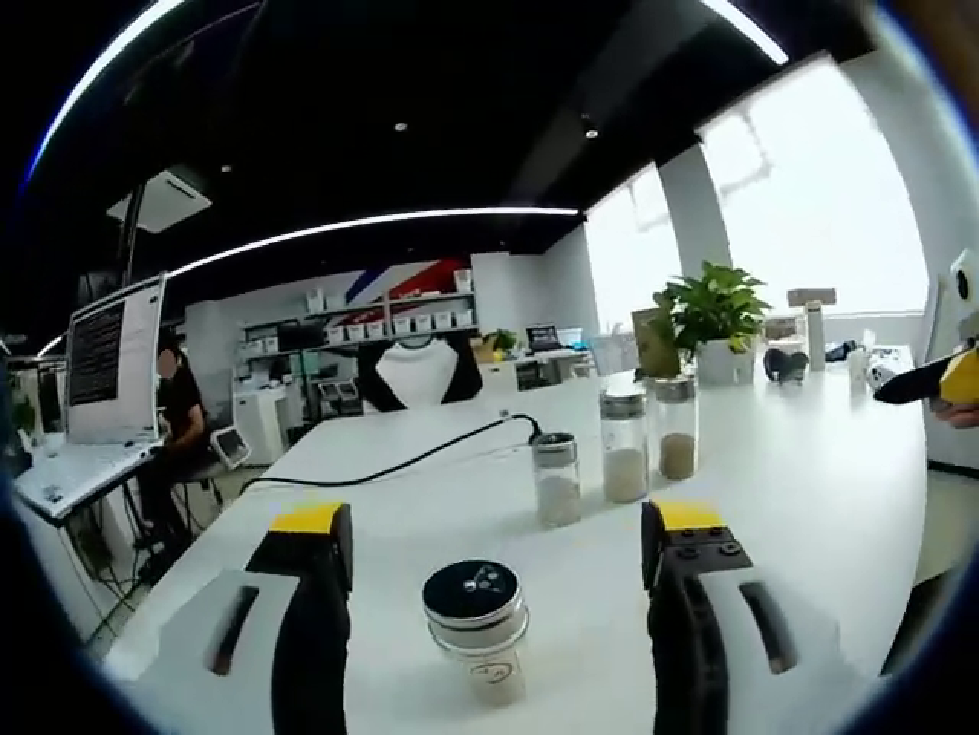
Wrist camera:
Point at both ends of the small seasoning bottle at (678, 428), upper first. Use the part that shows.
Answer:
(675, 376) and (678, 479)
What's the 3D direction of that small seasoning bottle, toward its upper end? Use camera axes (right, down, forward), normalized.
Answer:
(-0.17, -0.98, -0.07)
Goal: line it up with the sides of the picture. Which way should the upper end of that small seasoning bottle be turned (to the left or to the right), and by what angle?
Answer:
Turn it right by 2°
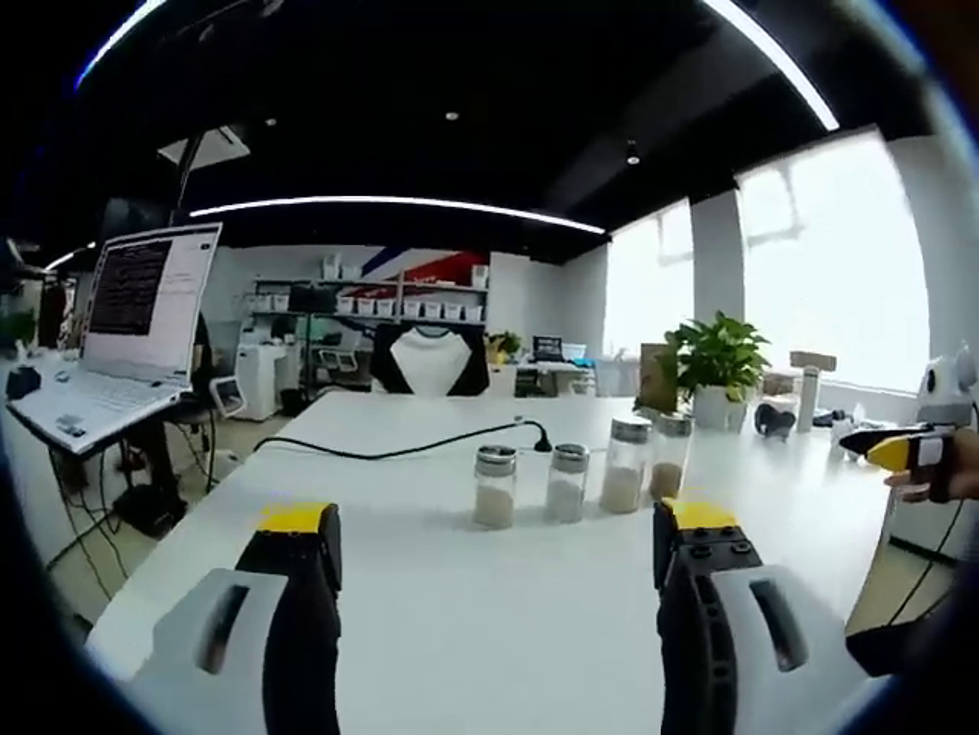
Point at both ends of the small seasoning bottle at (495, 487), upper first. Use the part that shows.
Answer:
(497, 446) and (493, 527)
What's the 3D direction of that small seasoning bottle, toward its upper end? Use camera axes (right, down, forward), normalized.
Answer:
(0.04, -1.00, -0.07)
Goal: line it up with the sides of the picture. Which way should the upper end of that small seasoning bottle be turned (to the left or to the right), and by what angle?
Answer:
Turn it left by 3°
